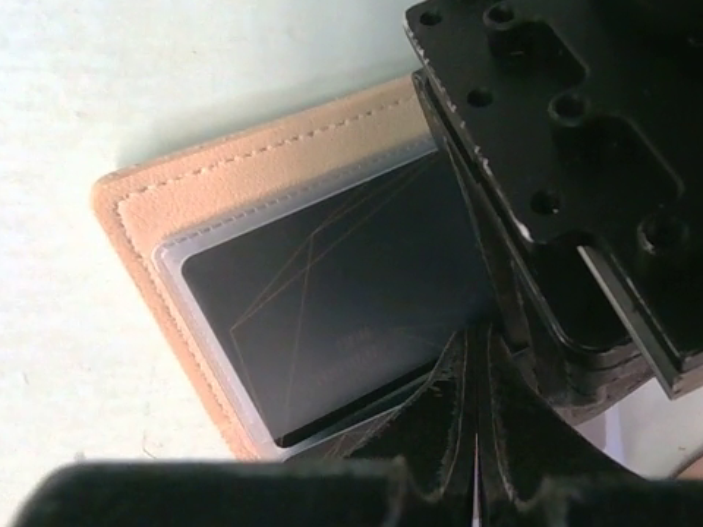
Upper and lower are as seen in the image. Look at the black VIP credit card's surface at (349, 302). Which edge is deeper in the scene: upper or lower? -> The lower edge
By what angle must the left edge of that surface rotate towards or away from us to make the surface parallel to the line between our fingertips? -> Turn it away from us by 27°
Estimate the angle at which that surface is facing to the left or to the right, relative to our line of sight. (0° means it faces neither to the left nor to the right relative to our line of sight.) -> To the right by 19°
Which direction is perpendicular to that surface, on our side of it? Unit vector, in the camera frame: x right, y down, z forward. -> x=0.28, y=0.40, z=-0.87
